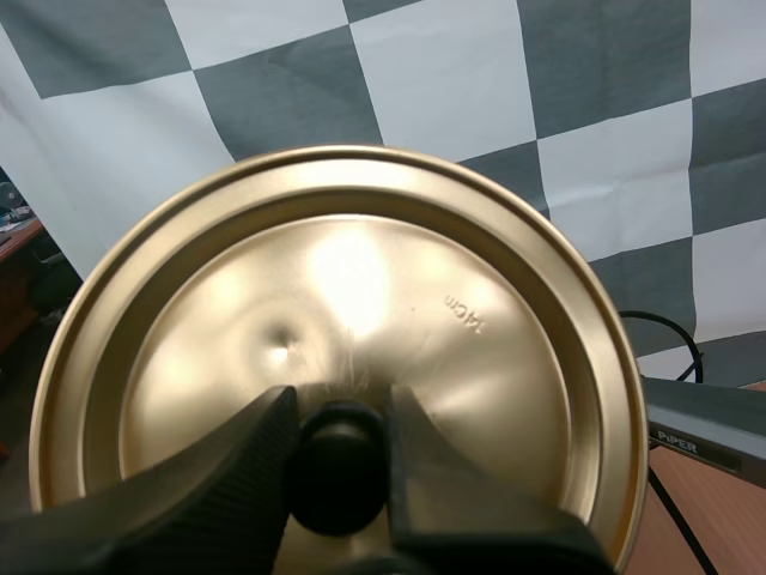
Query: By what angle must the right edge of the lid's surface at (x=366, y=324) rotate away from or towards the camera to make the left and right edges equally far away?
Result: Turn it away from the camera by 3°.
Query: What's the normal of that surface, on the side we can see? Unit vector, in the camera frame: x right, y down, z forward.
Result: (-0.02, -0.04, -1.00)
